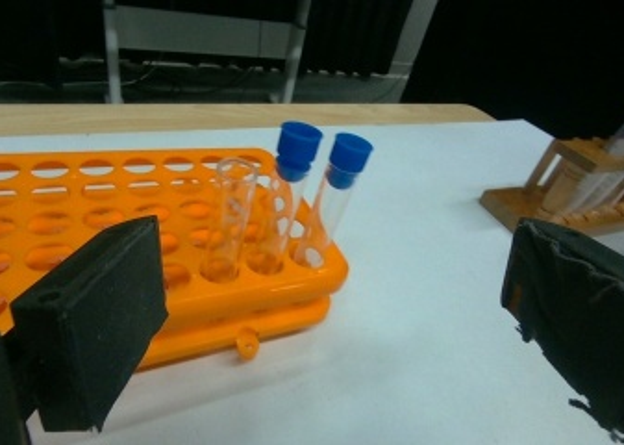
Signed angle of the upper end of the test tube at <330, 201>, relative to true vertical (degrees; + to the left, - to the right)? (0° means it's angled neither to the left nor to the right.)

-3

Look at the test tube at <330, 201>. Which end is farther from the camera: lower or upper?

the lower end

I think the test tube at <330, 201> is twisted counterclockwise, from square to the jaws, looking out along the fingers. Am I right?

no

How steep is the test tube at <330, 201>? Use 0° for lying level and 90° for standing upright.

87 degrees

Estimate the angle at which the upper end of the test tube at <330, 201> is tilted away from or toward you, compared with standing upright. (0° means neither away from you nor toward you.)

2 degrees toward me

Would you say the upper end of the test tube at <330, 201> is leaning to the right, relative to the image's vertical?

yes

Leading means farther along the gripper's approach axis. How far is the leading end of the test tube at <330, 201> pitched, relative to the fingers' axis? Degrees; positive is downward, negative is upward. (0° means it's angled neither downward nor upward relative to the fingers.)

66

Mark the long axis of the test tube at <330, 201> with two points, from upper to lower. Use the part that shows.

<357, 136> and <305, 266>

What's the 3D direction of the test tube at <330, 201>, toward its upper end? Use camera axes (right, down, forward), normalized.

x=0.27, y=-0.73, z=-0.63

